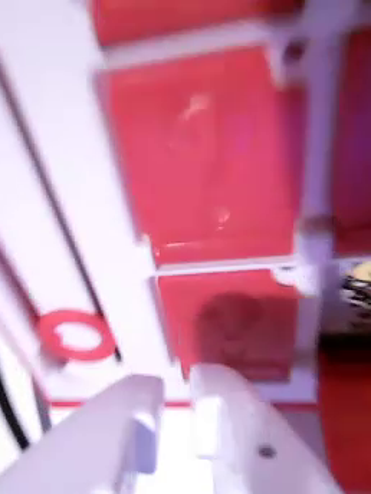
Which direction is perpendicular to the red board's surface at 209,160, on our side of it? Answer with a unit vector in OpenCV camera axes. x=-0.04, y=0.68, z=-0.73
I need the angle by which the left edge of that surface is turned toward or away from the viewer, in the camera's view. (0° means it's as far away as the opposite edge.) 0 deg
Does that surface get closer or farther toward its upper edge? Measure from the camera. closer
